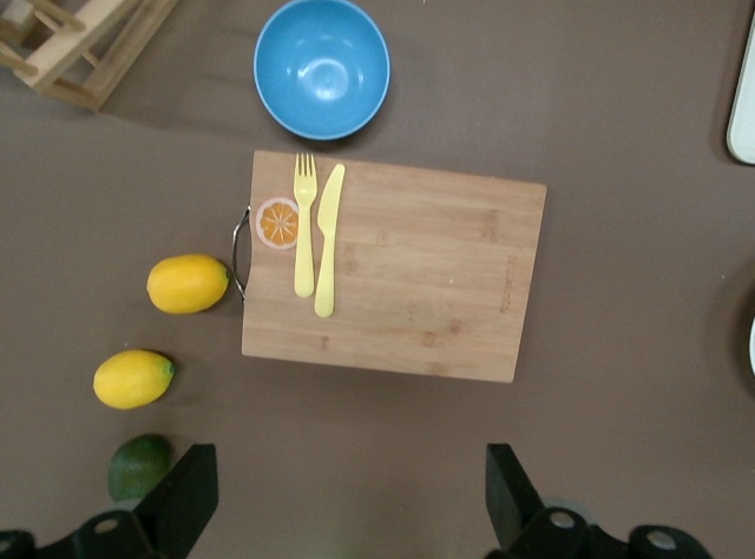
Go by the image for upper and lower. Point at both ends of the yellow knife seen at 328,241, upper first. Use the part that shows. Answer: 332,163 and 324,316
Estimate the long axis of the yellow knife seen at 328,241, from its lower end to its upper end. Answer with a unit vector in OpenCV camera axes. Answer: [0.07, -0.98, -0.17]
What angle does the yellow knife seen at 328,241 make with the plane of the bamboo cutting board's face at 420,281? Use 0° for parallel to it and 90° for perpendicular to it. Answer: 1°.
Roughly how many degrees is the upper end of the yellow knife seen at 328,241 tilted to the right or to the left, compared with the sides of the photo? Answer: 3° to the right.
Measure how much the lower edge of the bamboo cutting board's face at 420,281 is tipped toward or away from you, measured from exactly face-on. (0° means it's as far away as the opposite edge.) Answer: 11° away from me.
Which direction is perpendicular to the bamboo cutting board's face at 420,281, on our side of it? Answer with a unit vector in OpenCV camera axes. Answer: [0.01, 0.19, -0.98]
